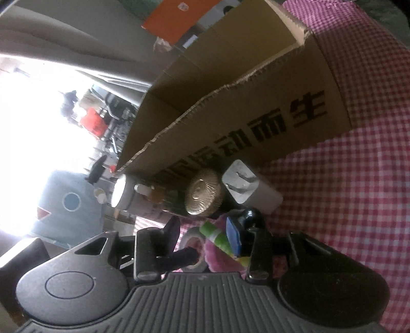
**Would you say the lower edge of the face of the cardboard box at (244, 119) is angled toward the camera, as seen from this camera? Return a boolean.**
False

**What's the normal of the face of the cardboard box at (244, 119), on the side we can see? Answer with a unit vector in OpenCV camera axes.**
(-0.06, 0.87, -0.49)

